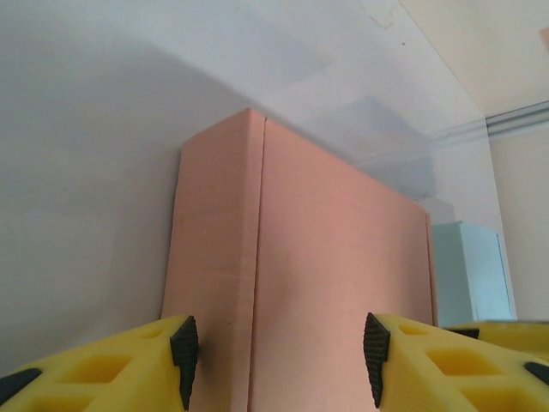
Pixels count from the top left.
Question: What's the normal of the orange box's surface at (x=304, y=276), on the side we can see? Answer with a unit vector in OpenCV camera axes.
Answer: (0.72, -0.17, -0.67)

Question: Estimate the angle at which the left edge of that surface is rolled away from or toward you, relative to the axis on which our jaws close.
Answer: toward by 47°

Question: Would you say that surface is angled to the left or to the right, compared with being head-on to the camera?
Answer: right

